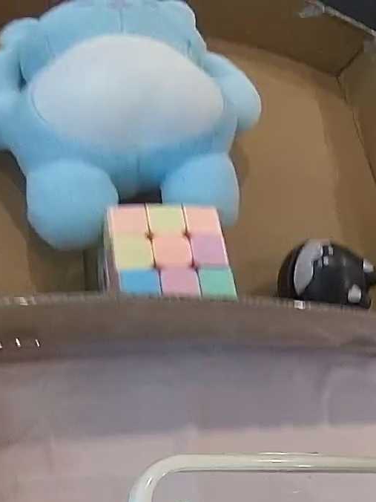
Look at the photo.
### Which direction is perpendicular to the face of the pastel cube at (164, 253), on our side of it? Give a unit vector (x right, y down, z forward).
[0.26, -0.59, -0.77]

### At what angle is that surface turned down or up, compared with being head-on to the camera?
Up by 37 degrees

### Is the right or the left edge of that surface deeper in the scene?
The right edge

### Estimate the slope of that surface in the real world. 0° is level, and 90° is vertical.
13 degrees

